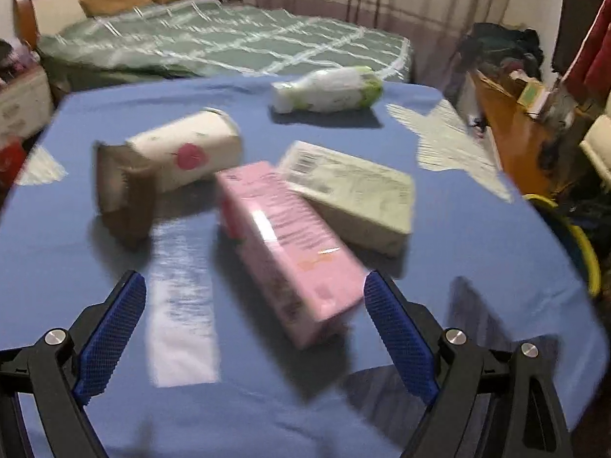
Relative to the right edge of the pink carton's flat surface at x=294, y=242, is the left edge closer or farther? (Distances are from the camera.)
closer
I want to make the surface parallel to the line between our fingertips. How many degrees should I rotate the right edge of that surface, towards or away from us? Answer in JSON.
{"turn": "towards", "degrees": 2}
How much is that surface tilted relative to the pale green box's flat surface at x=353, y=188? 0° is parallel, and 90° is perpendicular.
1 degree
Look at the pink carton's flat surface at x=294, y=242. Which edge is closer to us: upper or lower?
lower
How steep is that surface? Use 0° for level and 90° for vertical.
1 degree
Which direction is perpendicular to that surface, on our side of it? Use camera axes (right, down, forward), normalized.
[0.19, -0.63, -0.75]
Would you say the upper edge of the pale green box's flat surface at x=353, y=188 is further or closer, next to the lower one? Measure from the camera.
further
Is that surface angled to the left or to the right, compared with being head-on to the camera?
right
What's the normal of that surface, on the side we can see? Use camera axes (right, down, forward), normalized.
[0.18, -0.65, -0.73]
